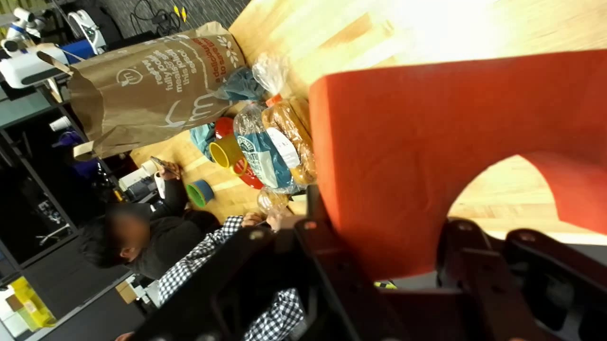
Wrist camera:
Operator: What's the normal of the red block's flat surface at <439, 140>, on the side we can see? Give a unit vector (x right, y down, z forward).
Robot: x=0.04, y=0.19, z=-0.98
